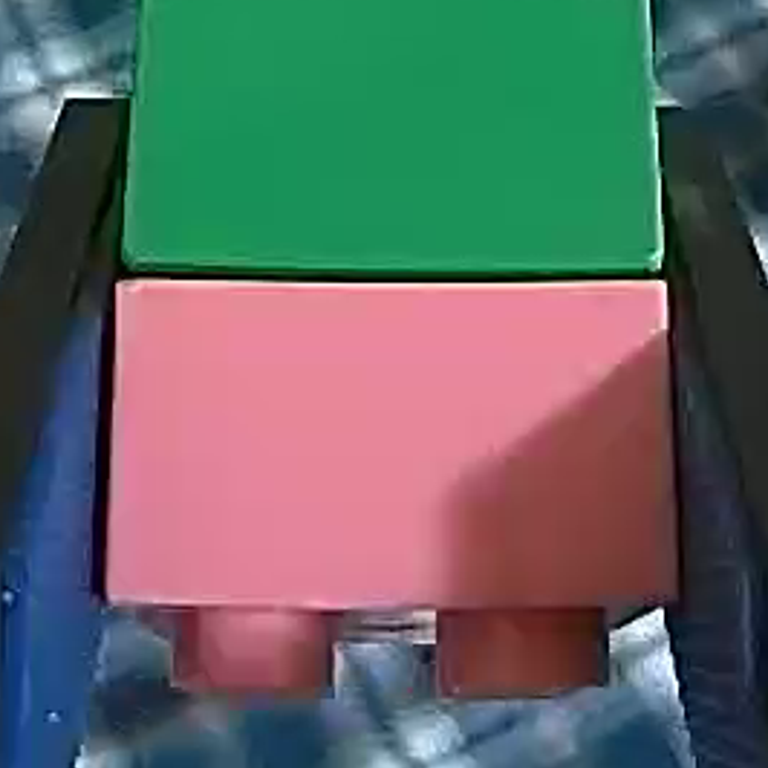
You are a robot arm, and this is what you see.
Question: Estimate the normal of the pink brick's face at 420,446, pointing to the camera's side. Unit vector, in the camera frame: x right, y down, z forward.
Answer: (0.03, -0.04, -1.00)

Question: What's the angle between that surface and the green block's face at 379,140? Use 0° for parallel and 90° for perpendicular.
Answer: 11°

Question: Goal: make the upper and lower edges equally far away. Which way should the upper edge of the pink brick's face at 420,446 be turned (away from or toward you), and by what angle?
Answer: 0°

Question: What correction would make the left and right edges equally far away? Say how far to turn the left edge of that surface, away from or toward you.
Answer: turn it away from me by 3°

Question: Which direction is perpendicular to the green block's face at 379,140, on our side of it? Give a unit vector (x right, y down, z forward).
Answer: (0.00, -0.23, -0.97)

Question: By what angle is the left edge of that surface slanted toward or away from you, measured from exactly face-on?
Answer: 0°

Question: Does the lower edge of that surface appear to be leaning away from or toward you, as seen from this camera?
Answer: toward

